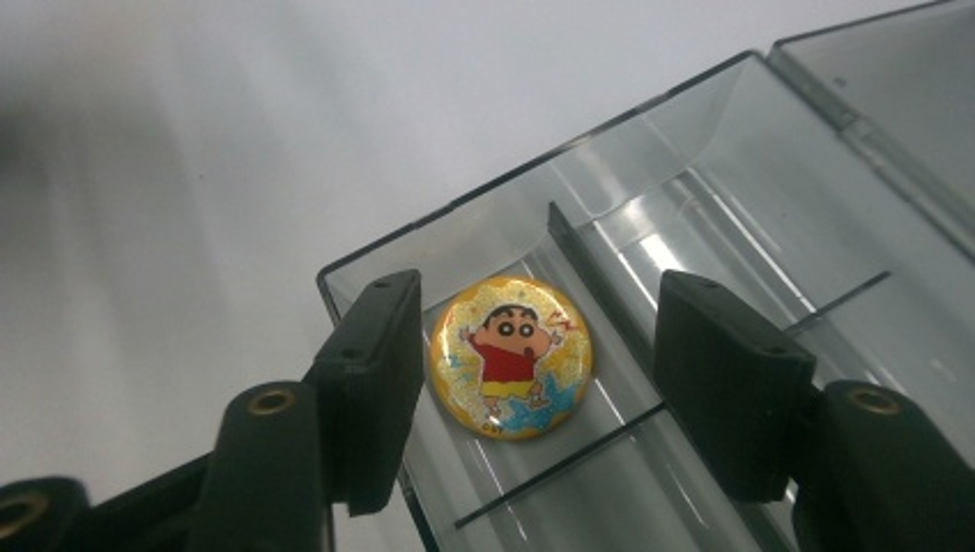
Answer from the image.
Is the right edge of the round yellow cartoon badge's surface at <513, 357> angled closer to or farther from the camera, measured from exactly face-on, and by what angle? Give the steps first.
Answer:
Normal (right, down, forward): (-0.14, -0.19, -0.97)
Result: 5 degrees closer.
